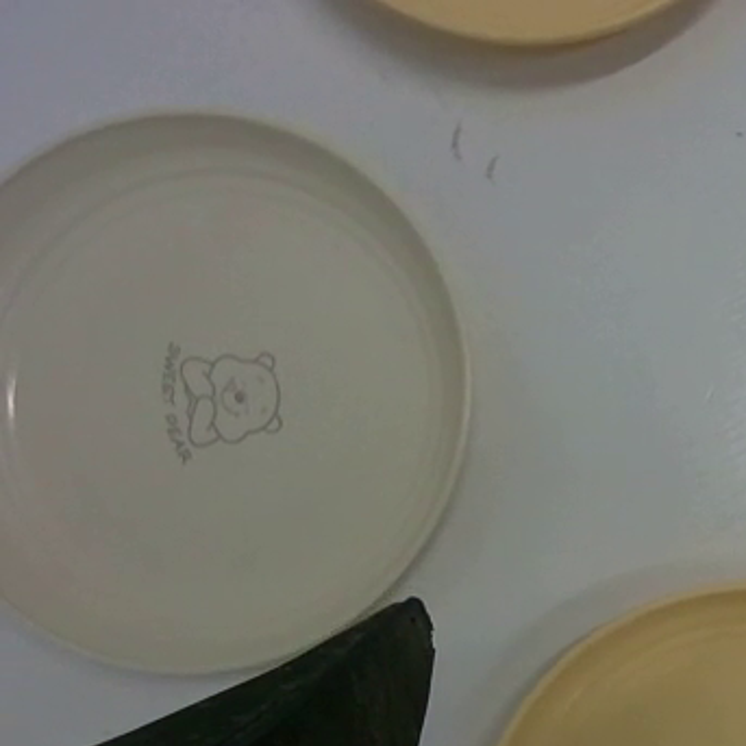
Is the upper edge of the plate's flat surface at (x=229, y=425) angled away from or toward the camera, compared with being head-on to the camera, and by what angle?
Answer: 8 degrees away from the camera
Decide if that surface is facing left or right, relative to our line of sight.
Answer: Left
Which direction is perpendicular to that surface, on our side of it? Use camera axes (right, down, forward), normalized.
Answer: (-0.34, -0.18, -0.92)
